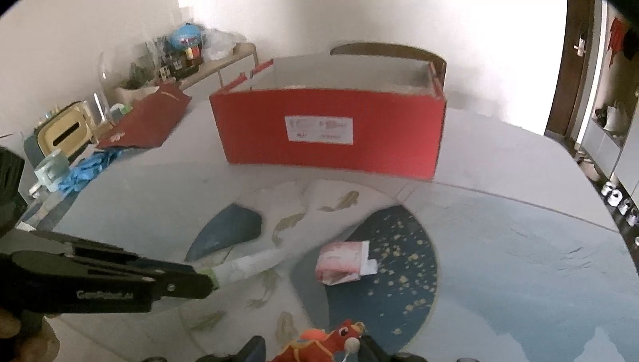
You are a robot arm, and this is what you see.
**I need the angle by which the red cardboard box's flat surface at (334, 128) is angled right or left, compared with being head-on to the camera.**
Left by 15 deg.

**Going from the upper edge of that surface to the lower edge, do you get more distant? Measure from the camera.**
Yes.

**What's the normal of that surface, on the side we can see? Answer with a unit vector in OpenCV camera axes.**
(-0.26, 0.61, -0.75)

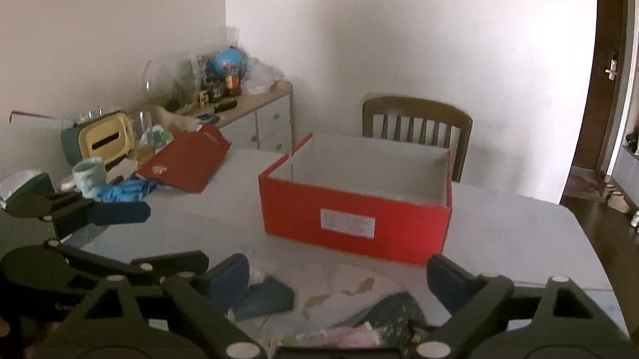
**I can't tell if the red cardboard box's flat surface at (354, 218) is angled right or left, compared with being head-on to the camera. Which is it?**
Left.

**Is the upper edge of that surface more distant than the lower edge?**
No.

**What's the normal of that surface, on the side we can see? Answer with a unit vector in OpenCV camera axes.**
(-0.36, 0.49, -0.80)

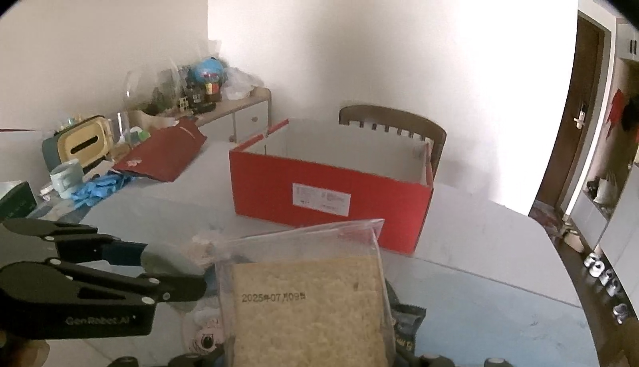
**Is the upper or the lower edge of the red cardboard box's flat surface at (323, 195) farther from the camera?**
The lower edge.

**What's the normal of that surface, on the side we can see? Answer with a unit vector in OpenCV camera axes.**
(-0.31, 0.44, -0.84)

